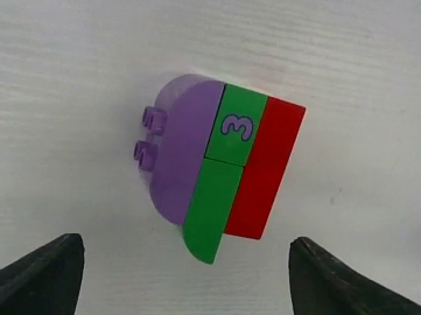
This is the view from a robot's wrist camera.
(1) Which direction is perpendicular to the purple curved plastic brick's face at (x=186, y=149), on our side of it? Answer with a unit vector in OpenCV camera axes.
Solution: [0.30, 0.25, -0.92]
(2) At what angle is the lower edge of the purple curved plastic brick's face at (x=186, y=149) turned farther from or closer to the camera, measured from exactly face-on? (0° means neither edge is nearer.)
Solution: 14 deg farther
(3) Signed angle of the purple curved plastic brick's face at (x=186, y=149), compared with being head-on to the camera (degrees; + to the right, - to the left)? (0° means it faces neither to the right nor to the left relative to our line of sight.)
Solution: 15
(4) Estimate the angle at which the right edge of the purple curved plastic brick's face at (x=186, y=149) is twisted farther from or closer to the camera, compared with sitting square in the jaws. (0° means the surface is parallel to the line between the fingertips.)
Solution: 16 deg farther
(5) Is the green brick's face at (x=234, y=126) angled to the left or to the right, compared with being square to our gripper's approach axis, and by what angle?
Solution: 20 deg right
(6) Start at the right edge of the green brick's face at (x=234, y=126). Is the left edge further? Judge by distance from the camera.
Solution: nope
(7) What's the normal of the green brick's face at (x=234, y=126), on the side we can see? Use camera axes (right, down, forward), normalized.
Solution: [0.32, 0.23, -0.92]
